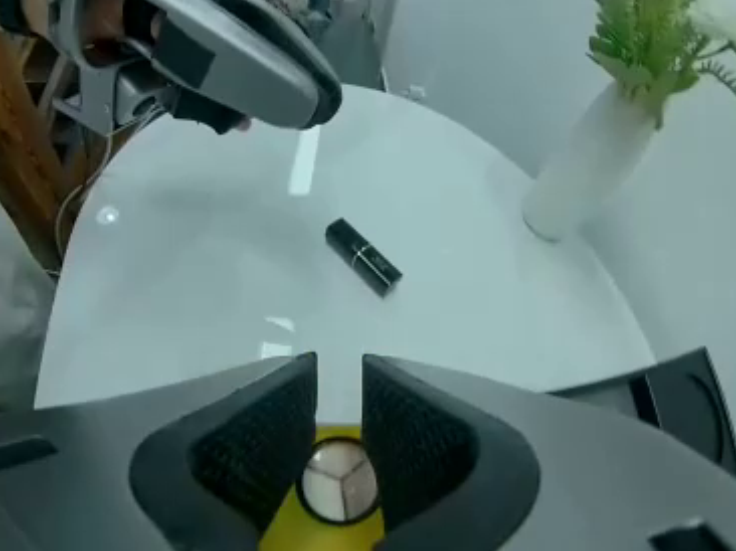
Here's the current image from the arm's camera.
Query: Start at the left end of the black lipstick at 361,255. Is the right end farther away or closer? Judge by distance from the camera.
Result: Closer
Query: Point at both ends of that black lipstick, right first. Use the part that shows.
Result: 393,286 and 329,225
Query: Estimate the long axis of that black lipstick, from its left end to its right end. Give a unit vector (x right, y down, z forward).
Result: x=0.70, y=0.68, z=-0.22
